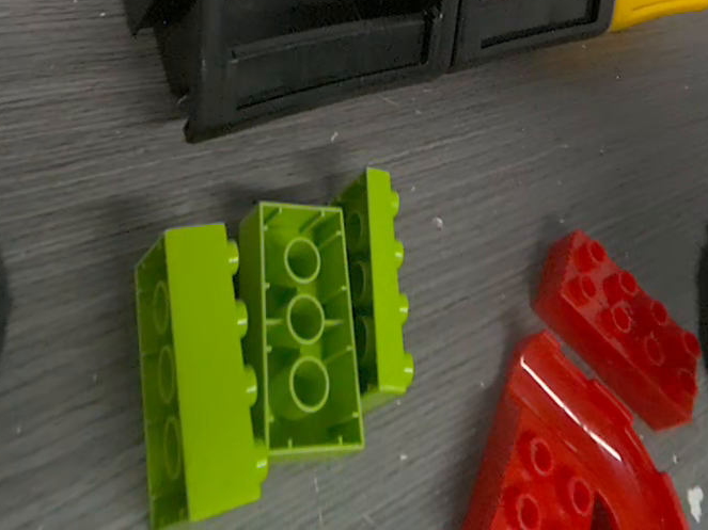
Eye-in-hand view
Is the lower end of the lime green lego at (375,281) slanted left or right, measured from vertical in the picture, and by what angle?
right by 6°
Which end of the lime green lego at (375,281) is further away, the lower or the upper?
the upper end
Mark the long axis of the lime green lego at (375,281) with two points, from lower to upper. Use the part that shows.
(388,407) and (364,170)
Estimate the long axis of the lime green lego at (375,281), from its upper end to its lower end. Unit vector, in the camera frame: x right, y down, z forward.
[0.09, 0.96, -0.28]
